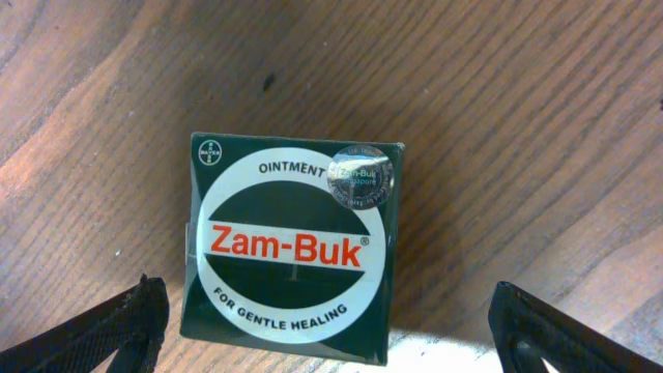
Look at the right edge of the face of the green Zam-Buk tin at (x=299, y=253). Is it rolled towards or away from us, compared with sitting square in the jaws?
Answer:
towards us
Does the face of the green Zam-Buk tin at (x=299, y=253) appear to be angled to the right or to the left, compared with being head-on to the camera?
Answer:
to the left
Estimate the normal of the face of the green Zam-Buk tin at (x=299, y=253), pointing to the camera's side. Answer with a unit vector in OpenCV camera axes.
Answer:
x=-0.15, y=-0.01, z=-0.99
